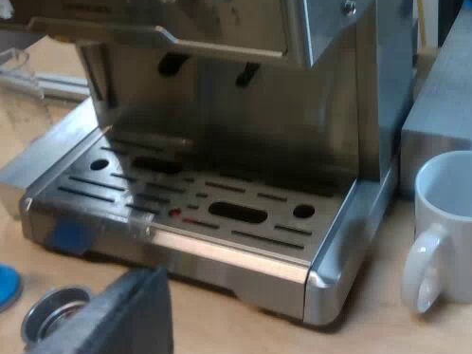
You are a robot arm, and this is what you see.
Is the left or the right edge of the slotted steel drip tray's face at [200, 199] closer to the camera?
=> right
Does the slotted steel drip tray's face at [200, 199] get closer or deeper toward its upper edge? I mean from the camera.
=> deeper
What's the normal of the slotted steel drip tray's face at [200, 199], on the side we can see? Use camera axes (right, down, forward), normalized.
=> [-0.17, -0.76, -0.62]
